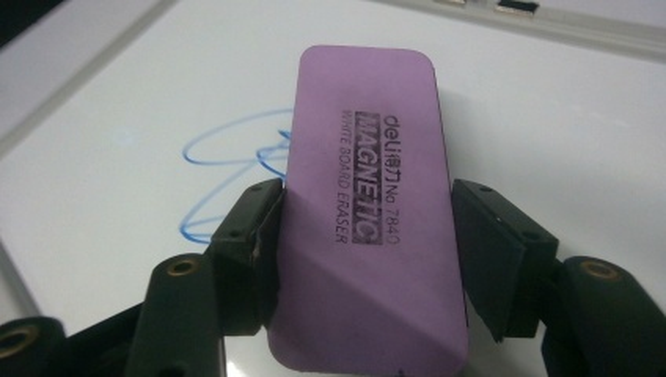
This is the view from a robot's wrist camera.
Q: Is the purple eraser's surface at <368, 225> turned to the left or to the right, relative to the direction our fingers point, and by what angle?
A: To the left by 1 degree
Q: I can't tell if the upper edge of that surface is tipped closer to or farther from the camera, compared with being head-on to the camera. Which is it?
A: Farther from the camera
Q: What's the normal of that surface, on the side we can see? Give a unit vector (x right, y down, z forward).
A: (-0.01, -0.40, -0.92)
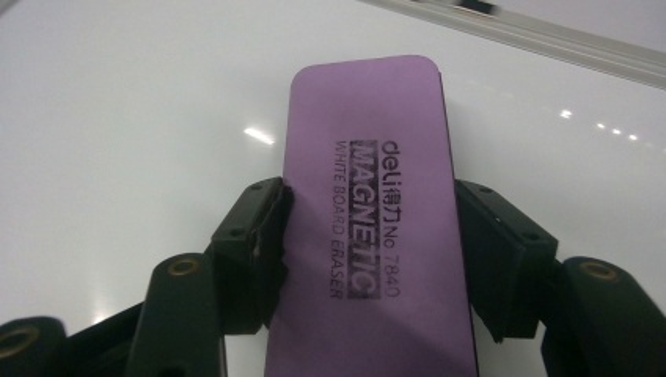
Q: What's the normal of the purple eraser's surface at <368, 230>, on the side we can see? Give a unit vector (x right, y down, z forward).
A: (-0.16, -0.34, -0.93)
